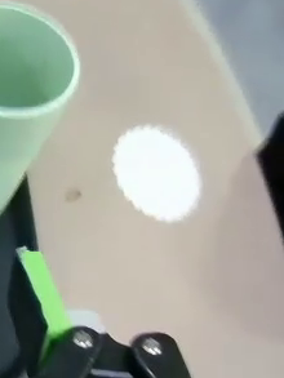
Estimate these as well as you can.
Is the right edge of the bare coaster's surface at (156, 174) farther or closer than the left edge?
farther
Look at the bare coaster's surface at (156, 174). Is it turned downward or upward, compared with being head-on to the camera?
upward
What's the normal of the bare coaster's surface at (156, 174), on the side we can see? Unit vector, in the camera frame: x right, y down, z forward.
x=0.43, y=-0.46, z=-0.78
